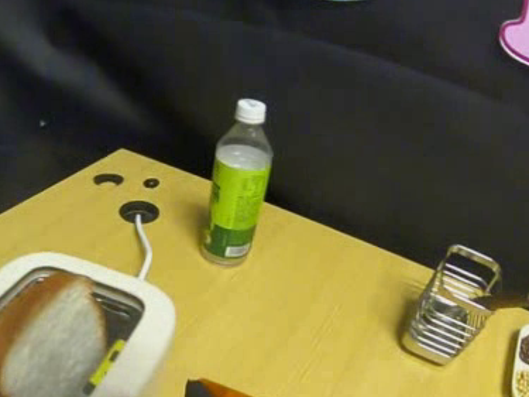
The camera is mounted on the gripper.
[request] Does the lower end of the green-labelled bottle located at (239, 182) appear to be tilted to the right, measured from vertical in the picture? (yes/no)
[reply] no
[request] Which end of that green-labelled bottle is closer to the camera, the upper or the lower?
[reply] the upper end
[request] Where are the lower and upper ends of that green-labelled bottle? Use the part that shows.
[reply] (222, 264) and (251, 99)
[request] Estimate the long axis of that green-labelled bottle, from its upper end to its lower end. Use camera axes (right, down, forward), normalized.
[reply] (-0.18, 0.92, 0.34)
